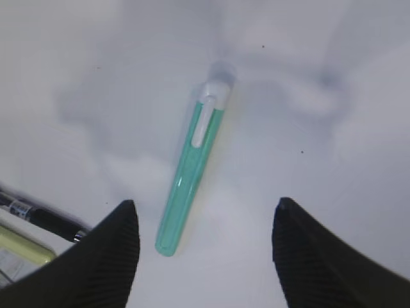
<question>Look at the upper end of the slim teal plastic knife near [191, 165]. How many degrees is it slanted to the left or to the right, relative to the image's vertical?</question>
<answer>18° right</answer>
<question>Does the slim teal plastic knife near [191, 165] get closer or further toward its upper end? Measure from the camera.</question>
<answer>closer</answer>
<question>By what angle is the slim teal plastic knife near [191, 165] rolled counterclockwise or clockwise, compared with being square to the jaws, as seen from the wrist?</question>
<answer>16° CW</answer>
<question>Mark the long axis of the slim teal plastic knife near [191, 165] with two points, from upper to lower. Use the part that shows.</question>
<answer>[219, 80] and [162, 254]</answer>
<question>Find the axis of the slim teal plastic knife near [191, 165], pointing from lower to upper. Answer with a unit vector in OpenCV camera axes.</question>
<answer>[0.28, -0.81, -0.51]</answer>
